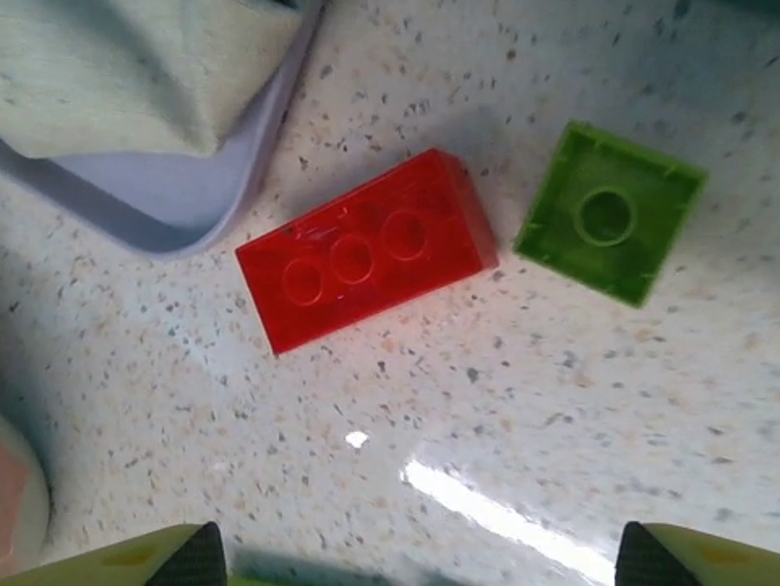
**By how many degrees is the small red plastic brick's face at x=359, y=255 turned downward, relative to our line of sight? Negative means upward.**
4

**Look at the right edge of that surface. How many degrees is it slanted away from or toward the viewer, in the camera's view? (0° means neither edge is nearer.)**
23° toward.

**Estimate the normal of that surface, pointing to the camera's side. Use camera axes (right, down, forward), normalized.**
[-0.35, 0.11, -0.93]

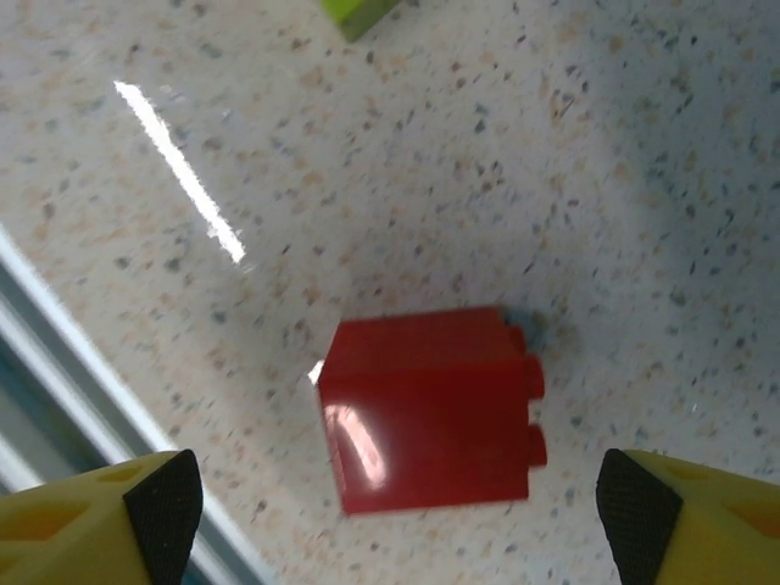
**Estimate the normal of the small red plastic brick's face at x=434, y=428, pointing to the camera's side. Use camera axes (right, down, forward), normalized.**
[-0.05, 0.27, -0.96]

